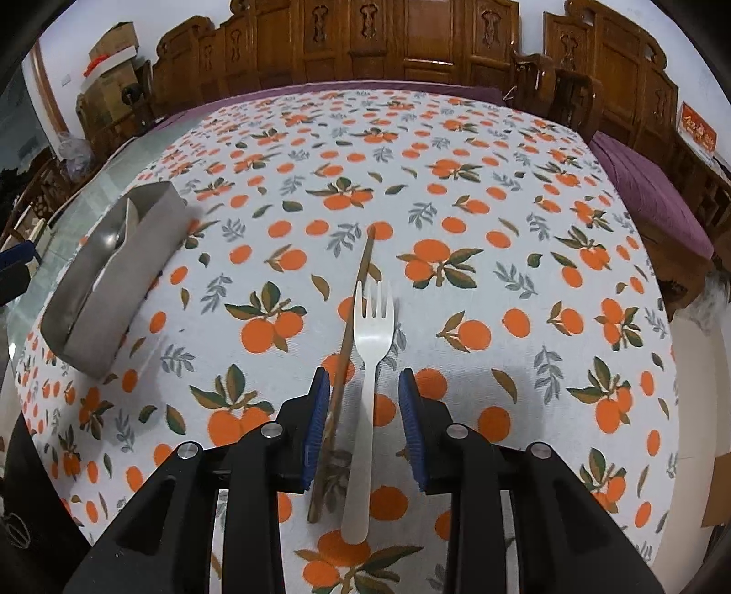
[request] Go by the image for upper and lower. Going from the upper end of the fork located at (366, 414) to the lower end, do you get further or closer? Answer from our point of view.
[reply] Closer.
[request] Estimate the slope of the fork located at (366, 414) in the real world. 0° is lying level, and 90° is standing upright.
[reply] 0 degrees.
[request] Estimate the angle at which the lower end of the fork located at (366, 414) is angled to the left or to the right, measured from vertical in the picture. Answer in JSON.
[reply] {"direction": "left", "degrees": 6}
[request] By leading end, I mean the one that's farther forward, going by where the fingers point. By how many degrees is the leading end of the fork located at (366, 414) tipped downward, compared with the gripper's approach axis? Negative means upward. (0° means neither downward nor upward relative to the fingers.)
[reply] -45
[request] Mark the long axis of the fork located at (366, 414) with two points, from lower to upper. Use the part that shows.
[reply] (352, 544) and (378, 282)
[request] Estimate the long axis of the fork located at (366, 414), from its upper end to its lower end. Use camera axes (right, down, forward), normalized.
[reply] [-0.09, 0.84, -0.54]
